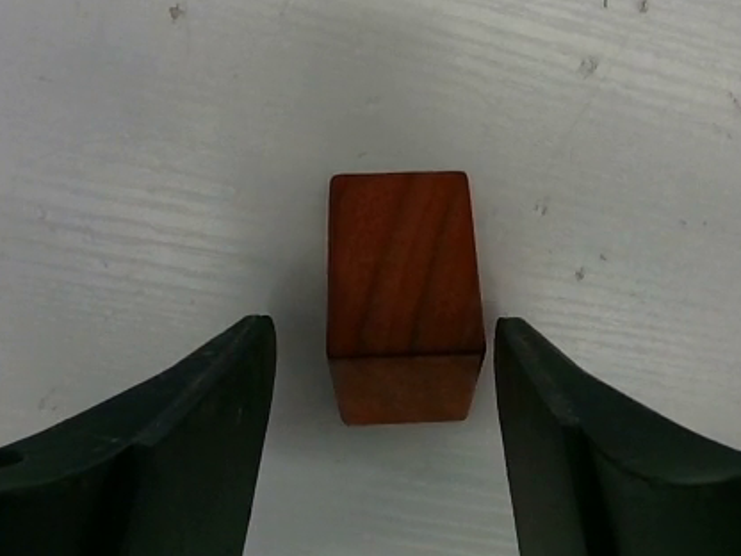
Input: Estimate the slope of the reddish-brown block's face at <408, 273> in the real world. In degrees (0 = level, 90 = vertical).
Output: 26°
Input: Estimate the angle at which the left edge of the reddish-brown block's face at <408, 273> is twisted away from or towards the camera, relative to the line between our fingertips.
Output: 3° towards
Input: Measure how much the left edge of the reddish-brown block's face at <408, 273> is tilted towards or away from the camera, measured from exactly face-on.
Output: 3° towards
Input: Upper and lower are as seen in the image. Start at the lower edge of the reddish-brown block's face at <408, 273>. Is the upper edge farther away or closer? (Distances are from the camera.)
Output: farther away
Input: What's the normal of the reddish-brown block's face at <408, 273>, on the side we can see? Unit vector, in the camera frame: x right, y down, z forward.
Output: [0.00, -0.17, -0.98]
